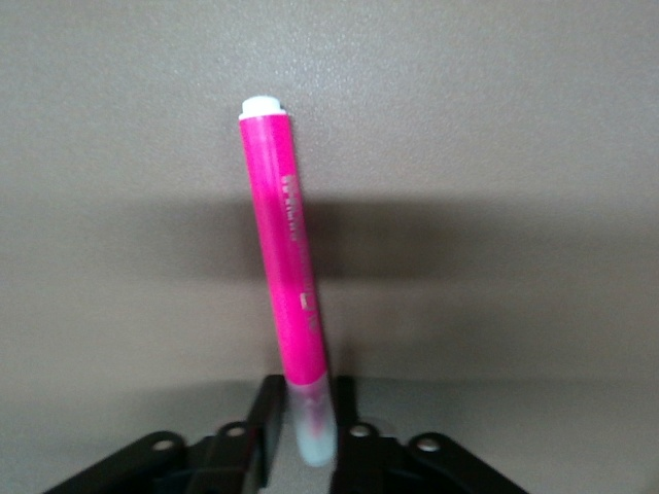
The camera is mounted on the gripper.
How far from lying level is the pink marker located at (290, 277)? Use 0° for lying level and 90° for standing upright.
1°

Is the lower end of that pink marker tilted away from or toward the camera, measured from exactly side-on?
Away from the camera

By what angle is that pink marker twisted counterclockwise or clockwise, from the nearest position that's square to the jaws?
Counterclockwise by 6°

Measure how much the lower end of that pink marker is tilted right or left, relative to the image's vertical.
Right by 9°

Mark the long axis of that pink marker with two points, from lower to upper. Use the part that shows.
(321, 465) and (260, 95)

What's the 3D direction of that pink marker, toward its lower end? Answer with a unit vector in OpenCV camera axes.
x=0.13, y=0.96, z=0.25

